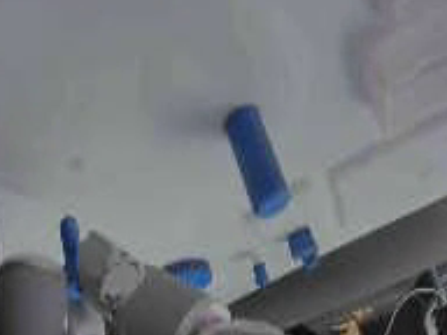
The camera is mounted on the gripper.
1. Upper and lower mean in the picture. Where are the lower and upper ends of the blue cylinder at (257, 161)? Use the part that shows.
(276, 213) and (236, 108)
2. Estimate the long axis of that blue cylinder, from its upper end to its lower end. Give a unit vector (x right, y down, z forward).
[0.30, 0.76, -0.58]
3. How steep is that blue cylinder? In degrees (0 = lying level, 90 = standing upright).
87°.
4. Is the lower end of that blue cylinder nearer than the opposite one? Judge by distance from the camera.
Yes.
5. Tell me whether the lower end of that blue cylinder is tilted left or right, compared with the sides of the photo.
Right.
